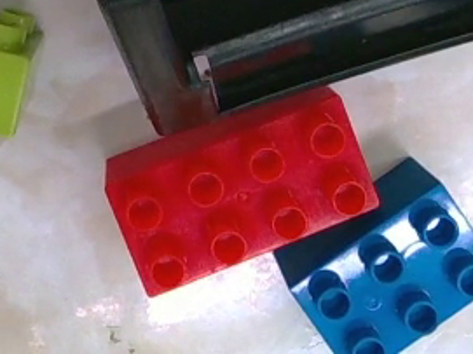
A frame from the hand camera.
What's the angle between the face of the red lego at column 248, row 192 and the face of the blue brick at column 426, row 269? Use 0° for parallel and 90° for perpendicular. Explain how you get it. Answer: Normal (right, down, forward): [0.17, 0.30, -0.94]
Other normal: [0.13, 0.31, -0.94]
Result: 3°
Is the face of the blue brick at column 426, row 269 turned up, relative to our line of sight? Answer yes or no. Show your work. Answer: Normal (right, down, forward): [0.13, 0.31, -0.94]
Result: no
